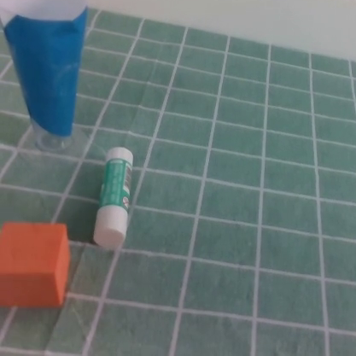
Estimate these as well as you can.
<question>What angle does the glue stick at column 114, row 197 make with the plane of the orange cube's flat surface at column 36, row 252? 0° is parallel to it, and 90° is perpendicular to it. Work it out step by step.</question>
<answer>Ends: upper column 120, row 147; lower column 108, row 248
Axis, lower to upper (right, down, forward): (-0.01, -0.72, 0.70)
Other normal: (0.09, -0.68, -0.73)
Result: 2 deg</answer>
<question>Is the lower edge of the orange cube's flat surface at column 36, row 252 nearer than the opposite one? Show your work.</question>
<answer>Normal (right, down, forward): (0.09, -0.68, -0.73)
Result: Yes</answer>
